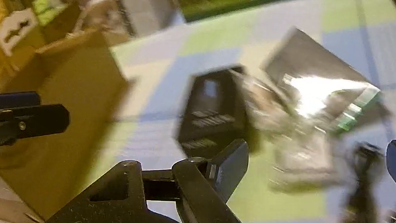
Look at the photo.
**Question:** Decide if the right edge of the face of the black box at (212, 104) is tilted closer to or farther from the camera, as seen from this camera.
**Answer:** Closer

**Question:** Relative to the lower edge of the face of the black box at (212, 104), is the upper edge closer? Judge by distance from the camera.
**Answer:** Nope

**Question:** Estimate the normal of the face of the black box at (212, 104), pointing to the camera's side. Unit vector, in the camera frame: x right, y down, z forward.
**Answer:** [-0.39, -0.72, -0.58]

